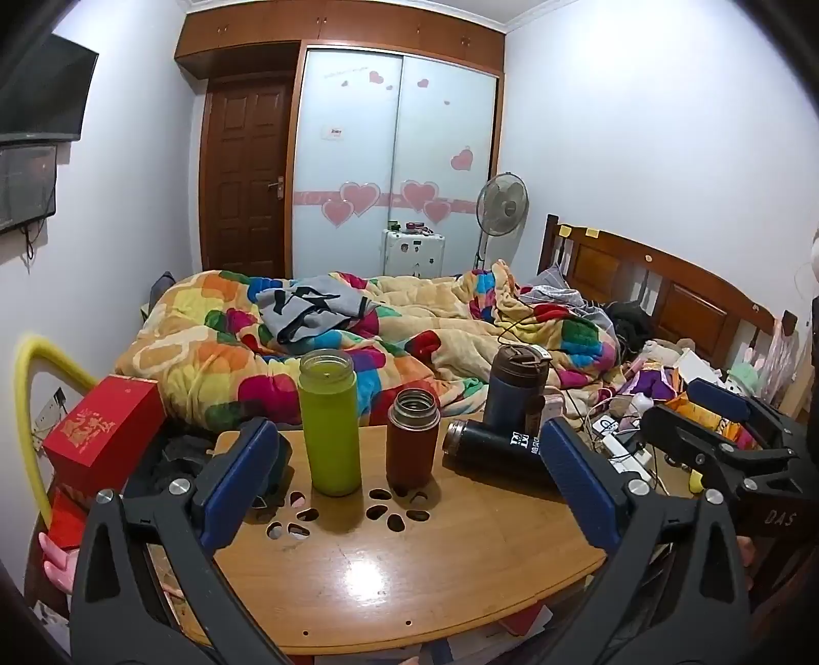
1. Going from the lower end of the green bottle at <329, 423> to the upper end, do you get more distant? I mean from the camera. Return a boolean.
false
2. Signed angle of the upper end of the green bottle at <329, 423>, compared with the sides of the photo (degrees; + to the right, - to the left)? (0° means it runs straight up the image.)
-7
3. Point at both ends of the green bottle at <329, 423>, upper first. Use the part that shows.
<322, 349> and <339, 496>
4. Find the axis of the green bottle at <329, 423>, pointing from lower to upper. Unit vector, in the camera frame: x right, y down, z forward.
x=0.04, y=-0.93, z=-0.35
